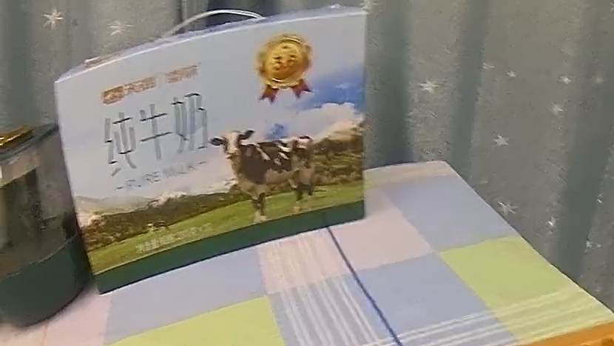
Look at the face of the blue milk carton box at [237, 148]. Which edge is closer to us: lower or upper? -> the upper edge
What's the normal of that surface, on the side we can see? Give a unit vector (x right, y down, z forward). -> x=0.18, y=0.28, z=-0.94
